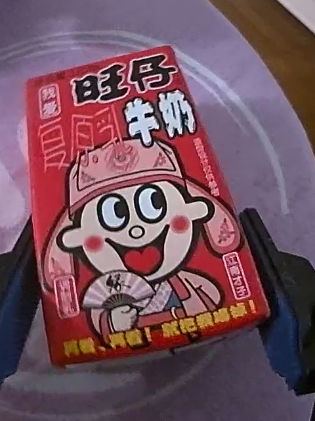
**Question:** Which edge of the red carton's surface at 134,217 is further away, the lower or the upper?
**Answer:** upper

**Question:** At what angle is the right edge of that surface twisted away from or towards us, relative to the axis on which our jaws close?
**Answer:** towards by 6 degrees

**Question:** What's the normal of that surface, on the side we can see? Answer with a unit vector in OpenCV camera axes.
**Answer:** x=-0.06, y=-0.43, z=-0.90

